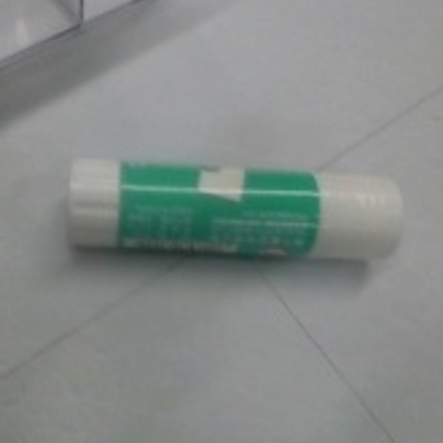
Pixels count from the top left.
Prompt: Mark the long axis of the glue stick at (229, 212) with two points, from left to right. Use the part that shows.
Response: (69, 203) and (401, 222)

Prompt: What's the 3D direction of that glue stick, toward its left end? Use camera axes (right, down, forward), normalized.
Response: [-0.98, -0.05, -0.22]

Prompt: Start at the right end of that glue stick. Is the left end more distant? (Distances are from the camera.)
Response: no

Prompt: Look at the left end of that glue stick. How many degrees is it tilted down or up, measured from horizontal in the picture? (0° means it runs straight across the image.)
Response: up by 3 degrees

